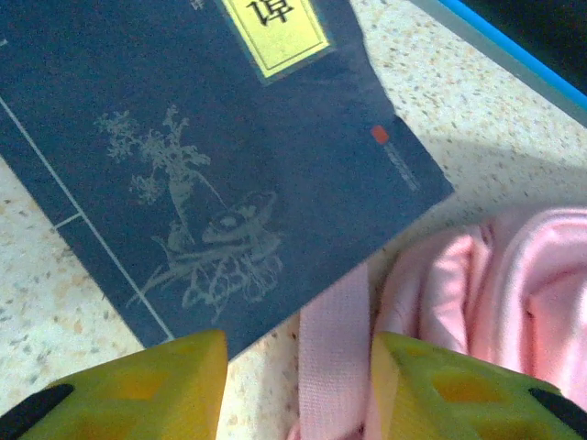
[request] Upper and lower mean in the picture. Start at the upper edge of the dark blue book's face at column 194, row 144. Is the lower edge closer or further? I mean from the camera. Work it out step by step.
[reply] Normal (right, down, forward): (0.40, -0.09, -0.91)
Result: Closer
